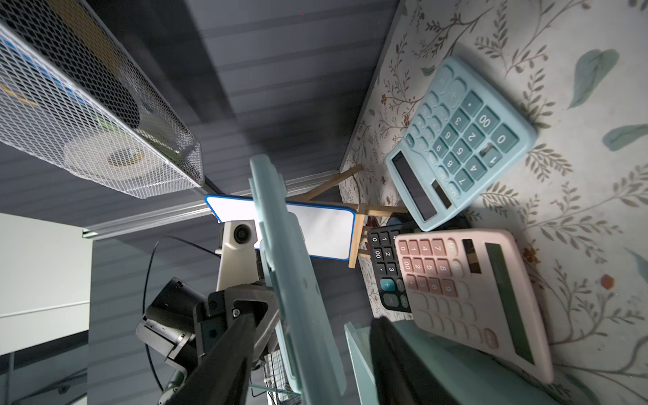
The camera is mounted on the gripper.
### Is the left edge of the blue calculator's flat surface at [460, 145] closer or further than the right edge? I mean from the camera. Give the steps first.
Normal (right, down, forward): [-0.95, 0.16, -0.27]
Result: further

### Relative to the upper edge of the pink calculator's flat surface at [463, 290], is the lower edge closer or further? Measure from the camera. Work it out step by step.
Normal (right, down, forward): [-0.87, 0.17, -0.47]
Result: further

